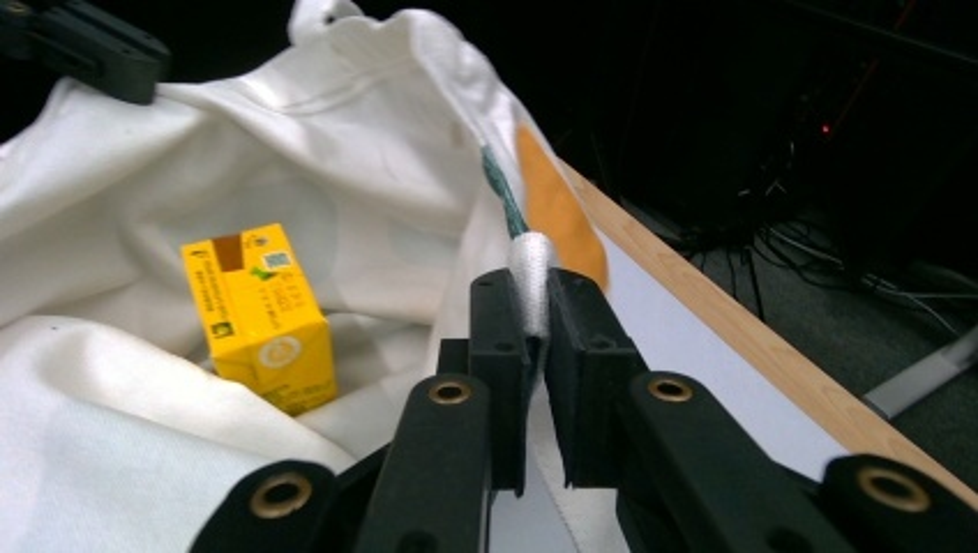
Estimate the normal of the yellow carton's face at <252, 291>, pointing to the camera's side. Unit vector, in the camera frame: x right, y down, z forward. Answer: x=0.10, y=-0.72, z=-0.69
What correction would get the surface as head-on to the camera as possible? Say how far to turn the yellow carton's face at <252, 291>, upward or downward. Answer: Turn it 45 degrees down
